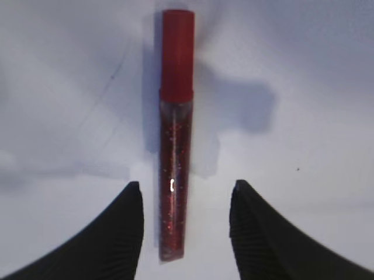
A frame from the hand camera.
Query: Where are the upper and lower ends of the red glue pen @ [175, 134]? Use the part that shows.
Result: [178, 9] and [172, 261]
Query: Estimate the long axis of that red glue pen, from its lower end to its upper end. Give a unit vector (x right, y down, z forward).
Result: [0.04, -0.86, -0.51]
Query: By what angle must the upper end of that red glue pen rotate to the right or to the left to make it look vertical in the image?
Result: turn it 1° left
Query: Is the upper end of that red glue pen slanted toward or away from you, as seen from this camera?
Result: toward
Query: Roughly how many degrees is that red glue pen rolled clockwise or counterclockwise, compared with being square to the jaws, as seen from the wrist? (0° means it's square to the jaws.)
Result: 2° CW
